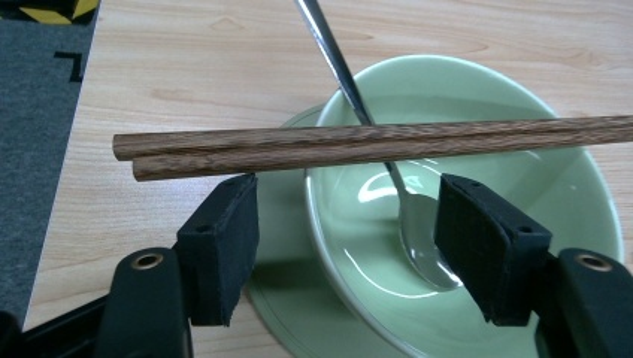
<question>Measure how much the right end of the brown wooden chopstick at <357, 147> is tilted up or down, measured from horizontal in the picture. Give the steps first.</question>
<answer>Ends: right <632, 124>; left <132, 166>
Result: 5° up.</answer>
